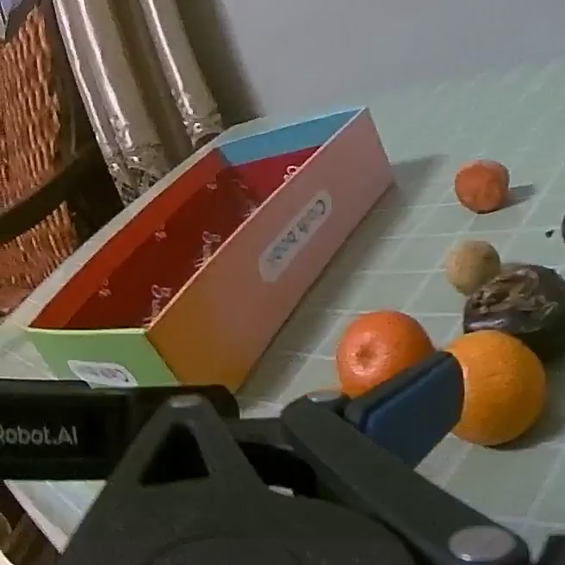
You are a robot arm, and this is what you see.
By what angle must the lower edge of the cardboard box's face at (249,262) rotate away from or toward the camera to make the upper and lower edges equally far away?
turn it 5° away from the camera
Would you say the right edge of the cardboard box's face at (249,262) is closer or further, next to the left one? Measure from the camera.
further
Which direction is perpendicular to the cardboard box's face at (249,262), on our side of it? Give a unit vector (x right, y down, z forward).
(0.72, -0.06, -0.69)
